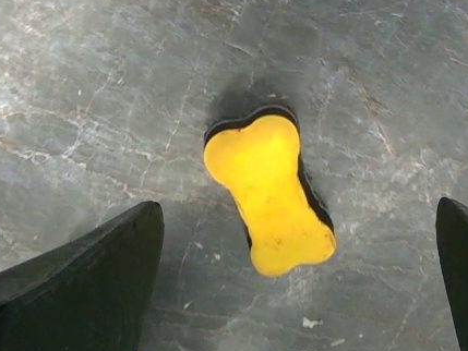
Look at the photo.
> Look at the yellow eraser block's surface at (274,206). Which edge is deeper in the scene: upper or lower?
Lower.
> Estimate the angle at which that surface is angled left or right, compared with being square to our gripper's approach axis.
8° right.
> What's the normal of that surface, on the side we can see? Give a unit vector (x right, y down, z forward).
(0.00, 0.49, -0.87)
